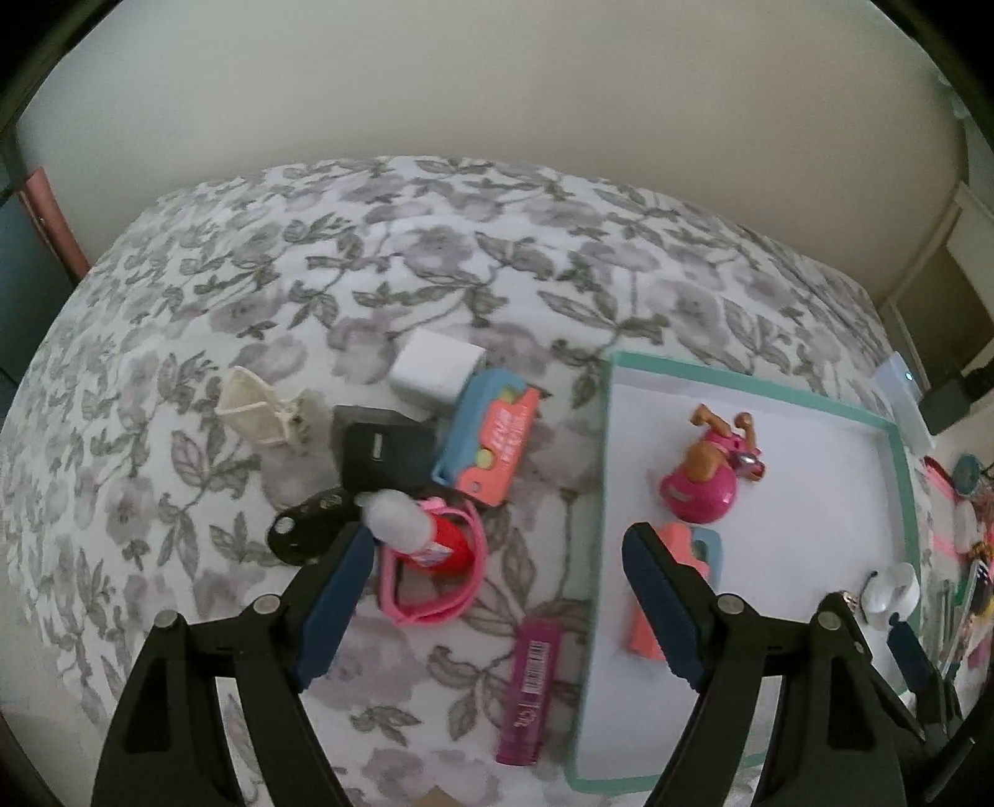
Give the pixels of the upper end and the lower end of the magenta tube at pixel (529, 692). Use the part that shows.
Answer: (539, 616) and (517, 766)
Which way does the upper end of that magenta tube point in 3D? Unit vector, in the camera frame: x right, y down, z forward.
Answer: (0.12, -0.85, 0.50)
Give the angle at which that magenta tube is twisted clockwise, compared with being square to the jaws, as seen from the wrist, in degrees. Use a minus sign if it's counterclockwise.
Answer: 10
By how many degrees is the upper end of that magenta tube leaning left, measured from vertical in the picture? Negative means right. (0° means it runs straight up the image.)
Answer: -8
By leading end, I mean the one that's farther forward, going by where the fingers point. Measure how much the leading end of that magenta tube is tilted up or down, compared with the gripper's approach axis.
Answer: up by 48 degrees
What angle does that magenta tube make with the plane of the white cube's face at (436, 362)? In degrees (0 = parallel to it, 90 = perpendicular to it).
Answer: 1 degree
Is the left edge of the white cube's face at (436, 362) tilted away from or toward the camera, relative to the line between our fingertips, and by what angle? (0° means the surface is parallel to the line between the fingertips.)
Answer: toward the camera by 2 degrees
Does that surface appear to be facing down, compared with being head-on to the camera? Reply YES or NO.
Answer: NO
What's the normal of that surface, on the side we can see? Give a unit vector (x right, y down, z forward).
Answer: (0.06, -0.48, -0.88)
